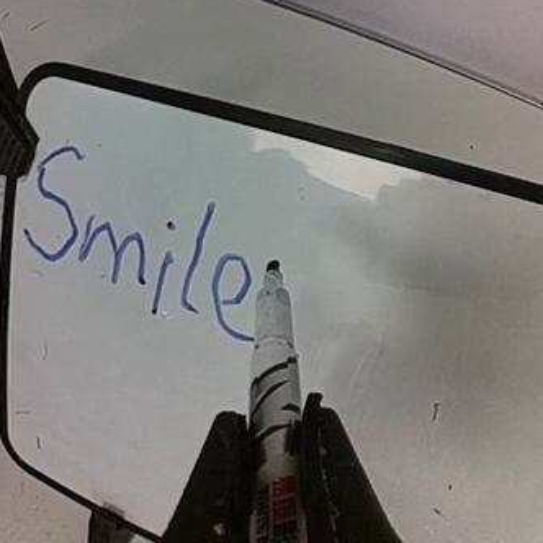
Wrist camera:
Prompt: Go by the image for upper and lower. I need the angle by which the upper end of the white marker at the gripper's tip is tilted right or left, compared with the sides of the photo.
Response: 0°

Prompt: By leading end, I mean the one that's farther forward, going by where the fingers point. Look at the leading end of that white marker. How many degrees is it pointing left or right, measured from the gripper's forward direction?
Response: 0°

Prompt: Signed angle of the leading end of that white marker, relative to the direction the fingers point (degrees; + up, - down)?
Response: -12

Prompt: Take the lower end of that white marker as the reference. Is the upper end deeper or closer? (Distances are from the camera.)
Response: Deeper

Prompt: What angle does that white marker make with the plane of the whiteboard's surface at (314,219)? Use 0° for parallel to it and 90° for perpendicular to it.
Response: 71°

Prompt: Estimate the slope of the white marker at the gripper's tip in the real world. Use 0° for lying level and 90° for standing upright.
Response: 29°

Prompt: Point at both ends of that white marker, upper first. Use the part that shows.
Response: (274,260) and (275,542)

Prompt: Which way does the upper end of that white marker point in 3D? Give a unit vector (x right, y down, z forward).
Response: [0.00, -0.44, 0.90]

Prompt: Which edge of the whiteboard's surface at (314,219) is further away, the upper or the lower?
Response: The lower edge

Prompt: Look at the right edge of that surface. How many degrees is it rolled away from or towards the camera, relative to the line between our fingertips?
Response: Towards the camera by 17°

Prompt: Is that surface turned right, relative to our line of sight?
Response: No

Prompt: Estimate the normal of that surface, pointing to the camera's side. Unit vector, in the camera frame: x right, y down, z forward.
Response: [-0.30, 0.28, -0.91]

